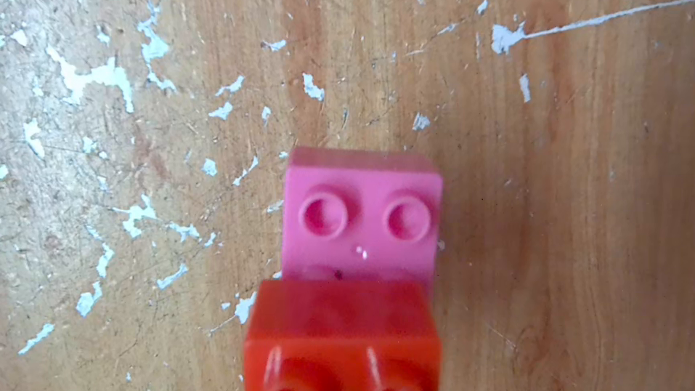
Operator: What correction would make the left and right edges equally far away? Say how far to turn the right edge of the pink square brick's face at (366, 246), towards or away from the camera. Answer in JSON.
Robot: {"turn": "towards", "degrees": 4}
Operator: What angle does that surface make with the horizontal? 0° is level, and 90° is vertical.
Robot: 8 degrees
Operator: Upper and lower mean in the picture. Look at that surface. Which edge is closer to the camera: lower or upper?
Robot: the upper edge
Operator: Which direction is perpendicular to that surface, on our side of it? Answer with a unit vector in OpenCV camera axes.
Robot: x=0.04, y=0.17, z=-0.98
